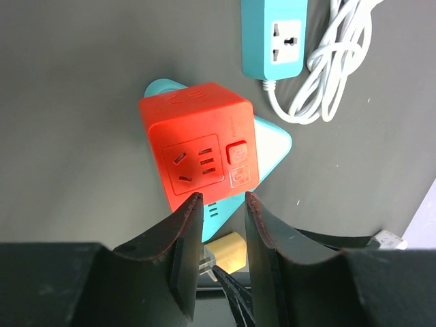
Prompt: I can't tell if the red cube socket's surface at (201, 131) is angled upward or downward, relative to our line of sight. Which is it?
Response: down

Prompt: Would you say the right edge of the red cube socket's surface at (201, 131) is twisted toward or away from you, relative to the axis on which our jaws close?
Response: away

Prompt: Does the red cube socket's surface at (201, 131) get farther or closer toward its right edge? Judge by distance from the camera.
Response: farther

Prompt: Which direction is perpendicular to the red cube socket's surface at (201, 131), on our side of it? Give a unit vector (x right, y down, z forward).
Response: [0.31, 0.41, -0.86]

